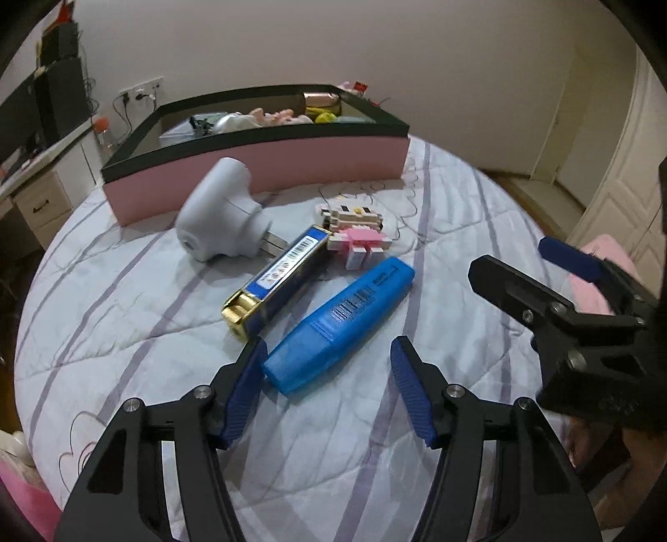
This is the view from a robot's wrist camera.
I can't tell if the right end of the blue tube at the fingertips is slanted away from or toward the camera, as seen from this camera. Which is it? away
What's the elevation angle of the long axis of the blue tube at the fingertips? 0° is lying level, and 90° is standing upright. 1 degree
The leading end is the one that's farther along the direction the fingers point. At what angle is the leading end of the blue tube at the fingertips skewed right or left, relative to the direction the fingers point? 48 degrees right
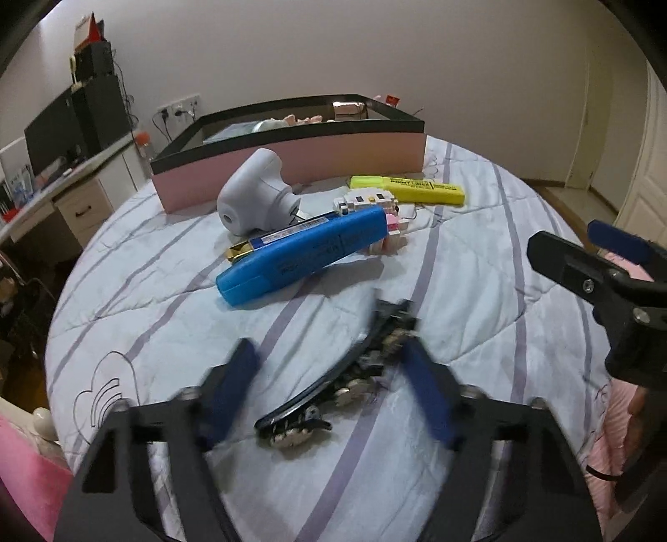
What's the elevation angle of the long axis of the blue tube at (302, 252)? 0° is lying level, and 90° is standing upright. 10 degrees
